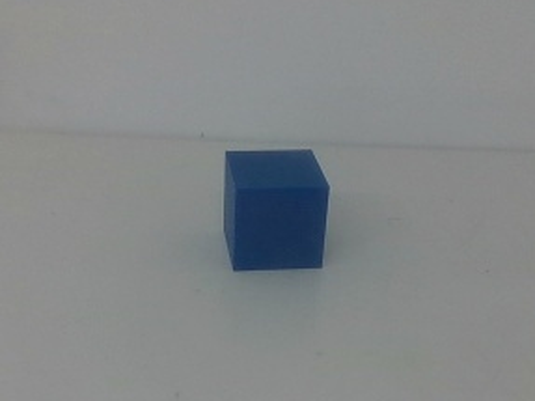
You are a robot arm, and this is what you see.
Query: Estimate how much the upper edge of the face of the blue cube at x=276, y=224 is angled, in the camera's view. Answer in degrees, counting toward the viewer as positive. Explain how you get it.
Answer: Normal (right, down, forward): x=0.10, y=0.56, z=-0.82
Result: 36
